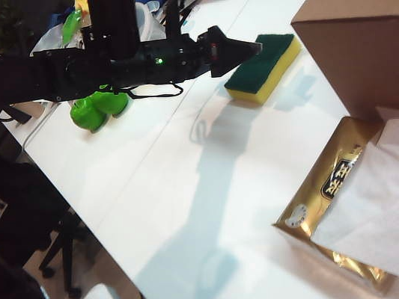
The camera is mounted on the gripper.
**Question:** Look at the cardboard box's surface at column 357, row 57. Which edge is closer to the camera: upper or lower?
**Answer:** the upper edge

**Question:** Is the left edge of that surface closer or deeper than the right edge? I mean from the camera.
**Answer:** deeper

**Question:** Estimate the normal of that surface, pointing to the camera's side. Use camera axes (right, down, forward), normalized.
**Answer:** (-0.58, 0.80, -0.13)

